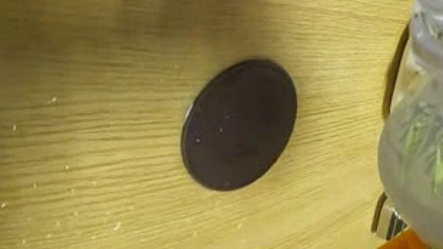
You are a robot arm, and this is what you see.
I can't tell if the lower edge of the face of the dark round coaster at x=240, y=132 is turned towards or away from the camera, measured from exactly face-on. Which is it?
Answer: away
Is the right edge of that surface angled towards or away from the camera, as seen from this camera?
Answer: away
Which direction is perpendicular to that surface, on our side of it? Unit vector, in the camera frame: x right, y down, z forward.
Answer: [0.62, 0.40, -0.67]
